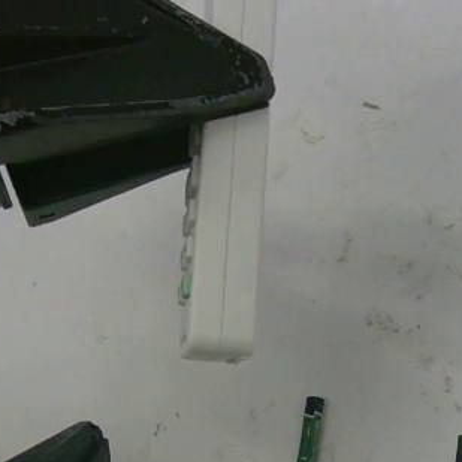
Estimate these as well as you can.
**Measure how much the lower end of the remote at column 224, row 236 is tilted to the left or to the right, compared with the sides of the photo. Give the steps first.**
Ends: lower column 216, row 361; upper column 233, row 102
Result: 4° to the left.

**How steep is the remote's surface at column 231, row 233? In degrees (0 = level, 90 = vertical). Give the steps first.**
Normal (right, down, forward): x=0.18, y=-0.28, z=-0.94
Up: x=-0.49, y=-0.41, z=-0.77
Result: 42°.

